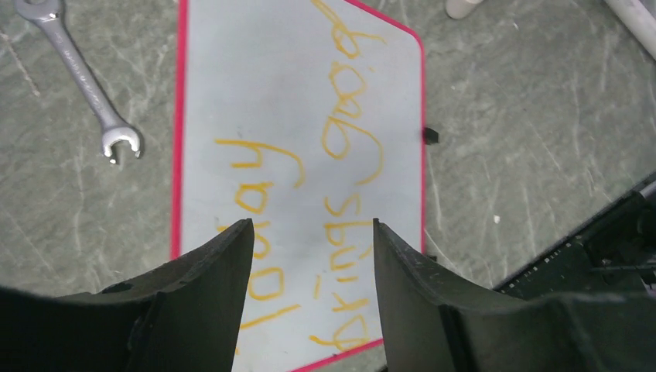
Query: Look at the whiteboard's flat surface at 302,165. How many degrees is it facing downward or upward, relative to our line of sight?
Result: 5 degrees upward
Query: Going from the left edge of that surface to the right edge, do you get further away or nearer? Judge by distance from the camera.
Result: further away
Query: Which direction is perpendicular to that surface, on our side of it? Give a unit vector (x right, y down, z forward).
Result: x=0.63, y=-0.02, z=-0.78
